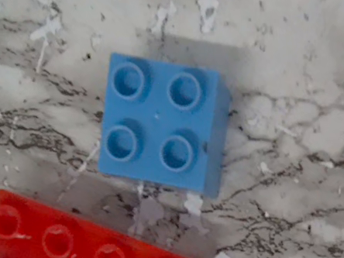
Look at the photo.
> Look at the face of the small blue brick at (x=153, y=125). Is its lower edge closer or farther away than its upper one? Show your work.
Normal (right, down, forward): (-0.27, -0.21, -0.94)
Result: Closer.
